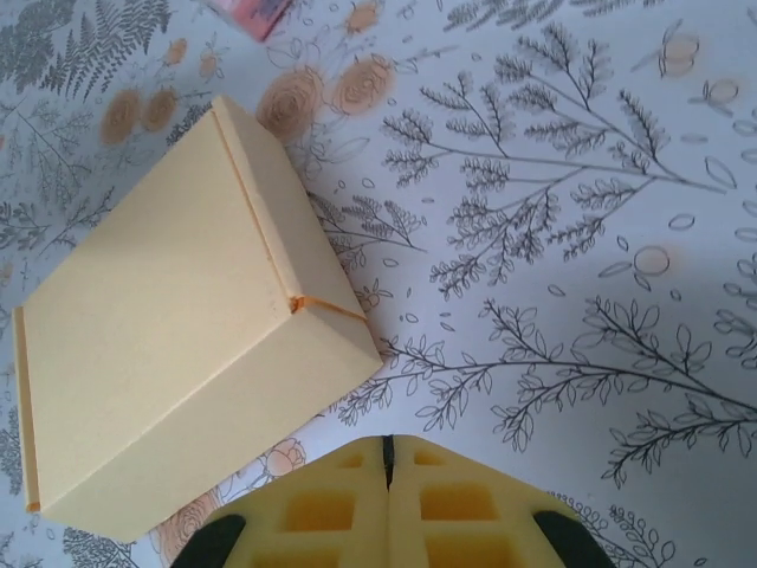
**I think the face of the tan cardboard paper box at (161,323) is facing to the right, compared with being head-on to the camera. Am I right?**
No.

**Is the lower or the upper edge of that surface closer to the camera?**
The lower edge.

